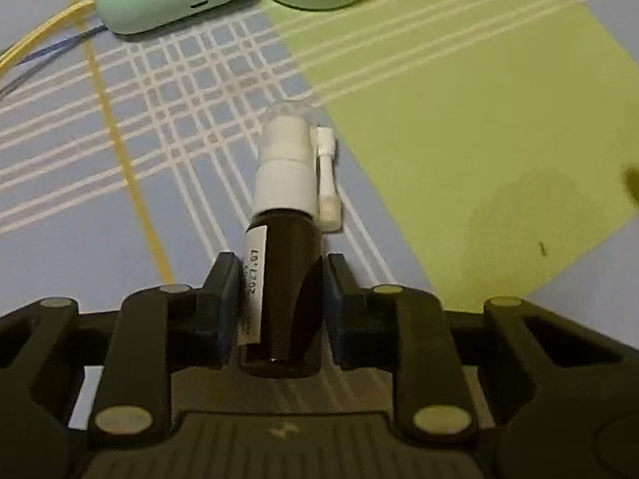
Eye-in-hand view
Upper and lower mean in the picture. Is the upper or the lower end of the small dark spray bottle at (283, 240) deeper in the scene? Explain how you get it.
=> Ends: lower (281, 377); upper (286, 103)
Axis, upper to lower (right, down, forward): x=0.03, y=0.79, z=-0.61
Result: Upper
